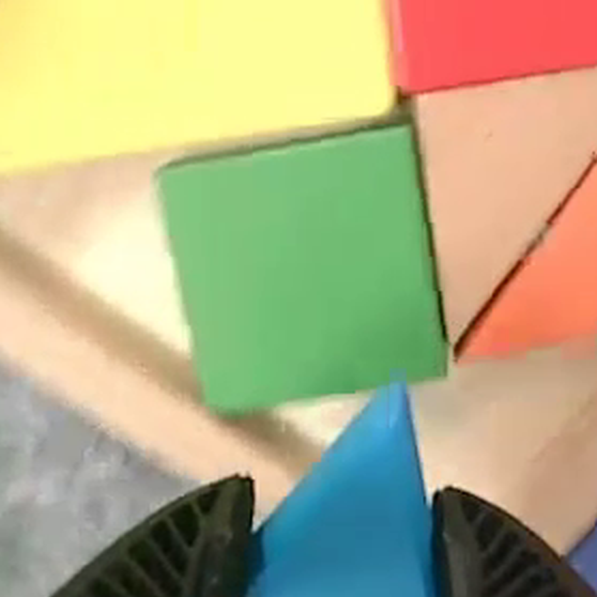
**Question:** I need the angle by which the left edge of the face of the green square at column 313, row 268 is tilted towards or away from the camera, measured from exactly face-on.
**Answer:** 3 degrees away.

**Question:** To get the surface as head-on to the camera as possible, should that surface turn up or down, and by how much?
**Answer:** Turn it 13 degrees up.

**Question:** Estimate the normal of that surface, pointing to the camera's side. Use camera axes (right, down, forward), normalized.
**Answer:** [-0.07, 0.26, -0.96]

